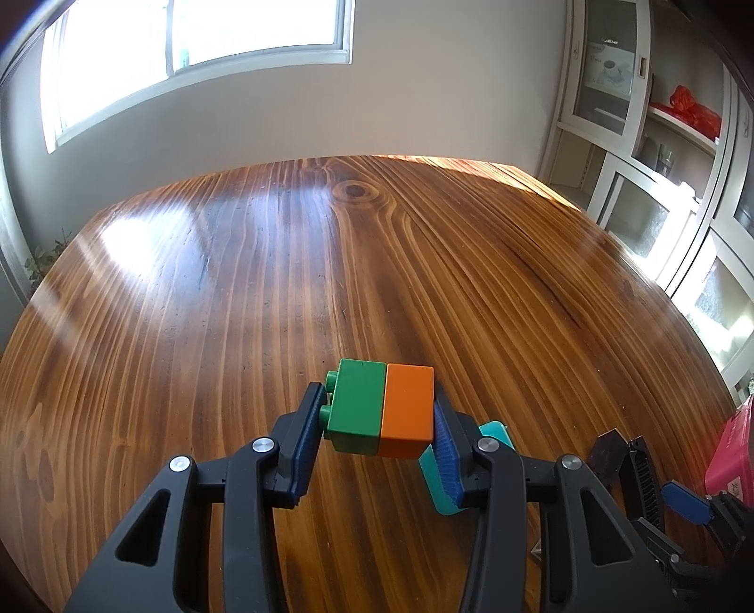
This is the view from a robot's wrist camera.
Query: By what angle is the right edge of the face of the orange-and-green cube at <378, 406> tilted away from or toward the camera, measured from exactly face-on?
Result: 4 degrees away from the camera.
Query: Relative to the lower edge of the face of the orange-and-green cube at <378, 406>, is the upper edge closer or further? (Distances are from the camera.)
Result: Further.
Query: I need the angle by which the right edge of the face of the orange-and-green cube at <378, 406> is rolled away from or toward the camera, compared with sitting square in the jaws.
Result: 1 degree away from the camera.
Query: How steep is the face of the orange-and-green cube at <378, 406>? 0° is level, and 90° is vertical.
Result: 1 degree.
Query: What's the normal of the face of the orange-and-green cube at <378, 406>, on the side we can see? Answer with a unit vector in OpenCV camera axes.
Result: (0.05, -0.71, -0.70)
